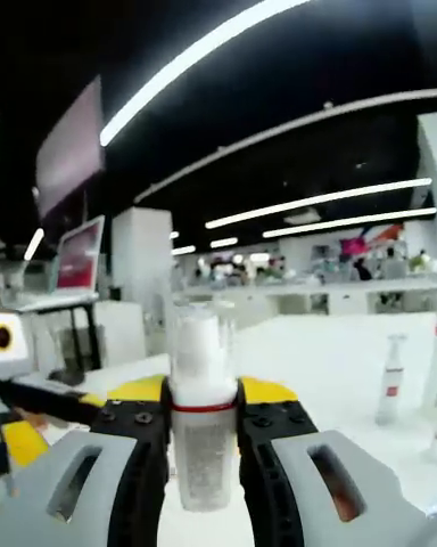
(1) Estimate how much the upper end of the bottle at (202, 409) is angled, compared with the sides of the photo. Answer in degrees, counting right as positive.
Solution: -2
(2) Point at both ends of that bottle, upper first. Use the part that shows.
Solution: (198, 304) and (207, 511)
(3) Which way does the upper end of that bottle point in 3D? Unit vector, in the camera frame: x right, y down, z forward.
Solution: (-0.04, -0.99, 0.10)
